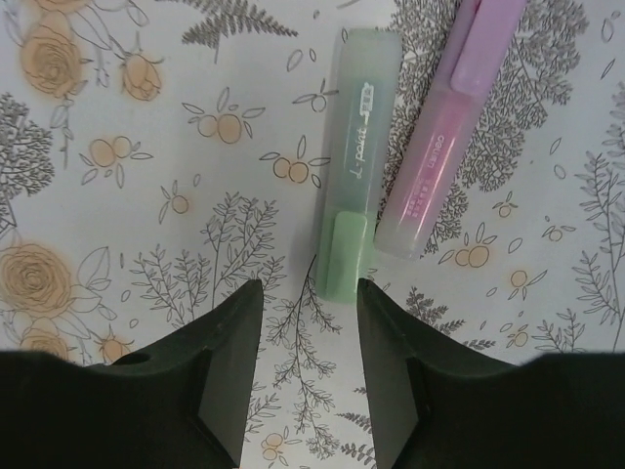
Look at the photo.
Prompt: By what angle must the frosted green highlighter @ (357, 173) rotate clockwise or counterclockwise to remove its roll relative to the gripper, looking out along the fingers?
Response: turn it 9 deg CCW

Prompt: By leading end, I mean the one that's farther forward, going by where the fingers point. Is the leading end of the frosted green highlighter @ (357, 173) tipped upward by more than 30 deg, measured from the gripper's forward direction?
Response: yes

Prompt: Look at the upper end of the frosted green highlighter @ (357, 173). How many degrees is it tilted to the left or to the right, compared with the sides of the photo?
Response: 7 deg right

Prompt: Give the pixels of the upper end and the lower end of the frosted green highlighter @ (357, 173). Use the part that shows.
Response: (374, 29) and (341, 302)

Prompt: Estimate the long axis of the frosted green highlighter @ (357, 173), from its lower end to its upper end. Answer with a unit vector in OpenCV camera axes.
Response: (0.11, -0.99, -0.11)

